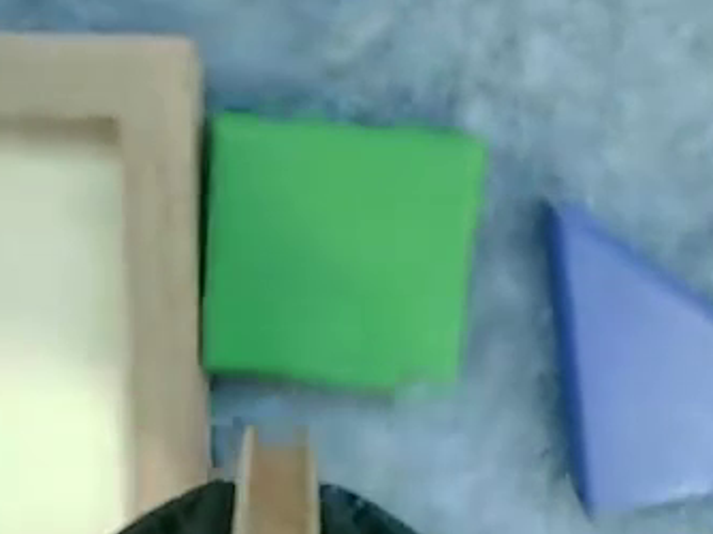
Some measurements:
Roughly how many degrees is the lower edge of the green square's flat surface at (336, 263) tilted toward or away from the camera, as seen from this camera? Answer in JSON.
{"direction": "away", "degrees": 13}

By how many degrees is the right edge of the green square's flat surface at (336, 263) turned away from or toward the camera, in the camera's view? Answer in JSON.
{"direction": "toward", "degrees": 2}

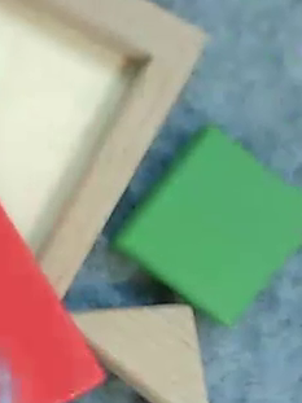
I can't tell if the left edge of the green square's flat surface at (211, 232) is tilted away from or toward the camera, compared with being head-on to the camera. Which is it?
Toward.

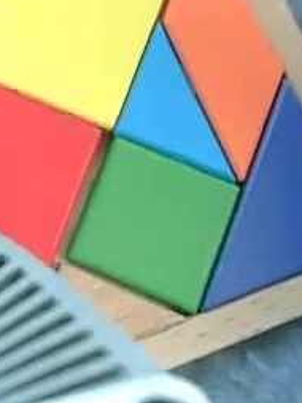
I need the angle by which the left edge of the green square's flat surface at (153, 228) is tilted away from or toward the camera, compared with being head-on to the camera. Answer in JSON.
{"direction": "toward", "degrees": 13}

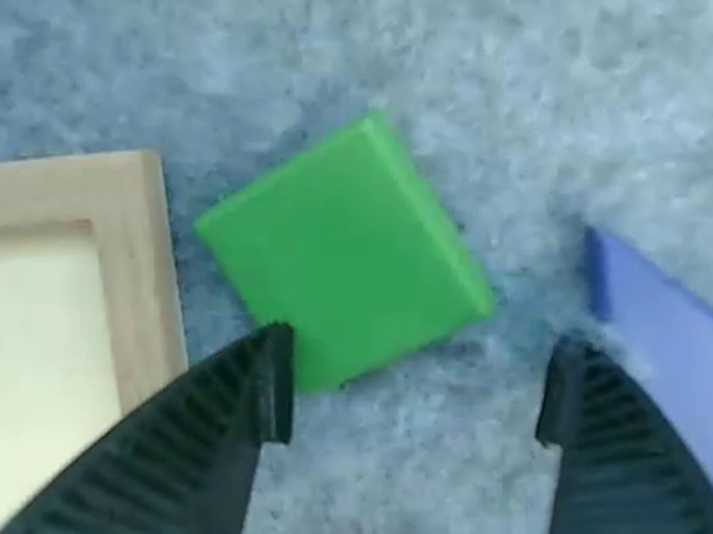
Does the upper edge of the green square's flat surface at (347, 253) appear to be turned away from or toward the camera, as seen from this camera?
Toward.

